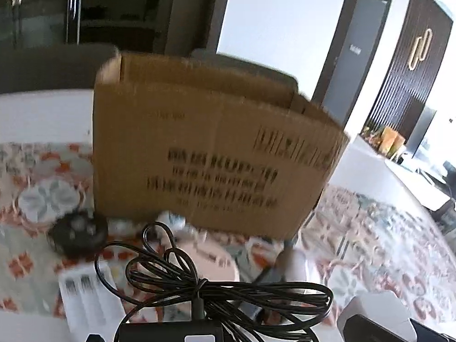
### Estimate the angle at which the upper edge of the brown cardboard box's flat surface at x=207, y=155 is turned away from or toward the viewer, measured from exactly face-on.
32° toward.

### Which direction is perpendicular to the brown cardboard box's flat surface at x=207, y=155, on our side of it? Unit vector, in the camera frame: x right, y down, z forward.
[0.10, 0.57, -0.82]

